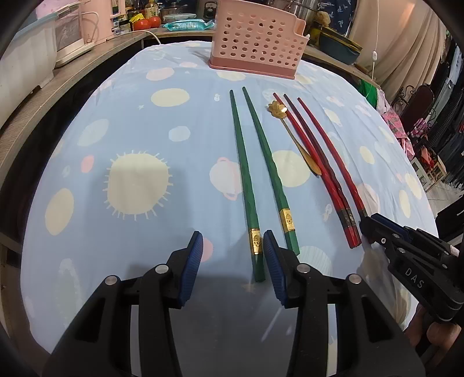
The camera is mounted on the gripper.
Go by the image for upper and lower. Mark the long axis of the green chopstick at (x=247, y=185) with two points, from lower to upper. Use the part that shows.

(x=260, y=281) and (x=230, y=90)

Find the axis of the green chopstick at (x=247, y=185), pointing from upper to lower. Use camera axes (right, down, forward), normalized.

(0.09, 0.86, -0.50)

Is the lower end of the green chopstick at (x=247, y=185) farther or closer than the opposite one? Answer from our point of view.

Closer.

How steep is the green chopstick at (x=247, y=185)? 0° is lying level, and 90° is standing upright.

0 degrees.

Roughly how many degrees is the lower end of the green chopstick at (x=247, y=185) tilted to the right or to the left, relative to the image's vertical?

To the right by 9 degrees.

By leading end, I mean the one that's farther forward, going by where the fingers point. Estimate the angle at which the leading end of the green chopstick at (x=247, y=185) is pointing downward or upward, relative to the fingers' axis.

Upward by 44 degrees.

